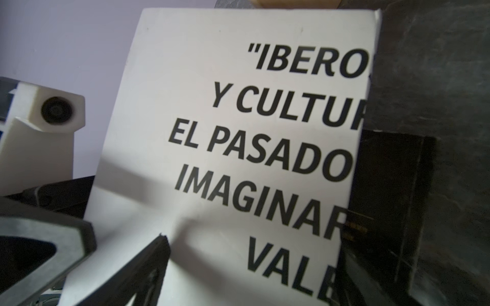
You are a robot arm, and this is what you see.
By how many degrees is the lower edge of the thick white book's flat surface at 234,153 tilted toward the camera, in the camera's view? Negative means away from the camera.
4
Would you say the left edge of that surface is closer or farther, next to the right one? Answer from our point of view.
Farther.
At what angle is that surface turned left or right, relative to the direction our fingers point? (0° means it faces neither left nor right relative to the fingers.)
Left by 19°.
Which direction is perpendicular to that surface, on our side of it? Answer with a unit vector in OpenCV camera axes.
[-0.28, -0.07, -0.96]
